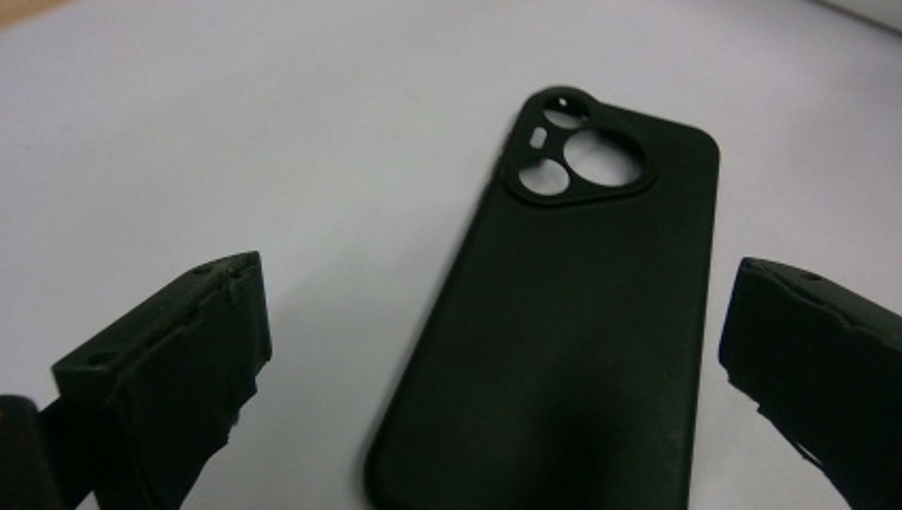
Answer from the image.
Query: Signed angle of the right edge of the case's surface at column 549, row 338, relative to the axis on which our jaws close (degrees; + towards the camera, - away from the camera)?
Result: -2
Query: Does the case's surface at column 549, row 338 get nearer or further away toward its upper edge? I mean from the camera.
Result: Further away
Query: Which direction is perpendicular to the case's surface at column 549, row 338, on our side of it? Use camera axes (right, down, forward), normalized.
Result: [0.04, -0.52, -0.86]
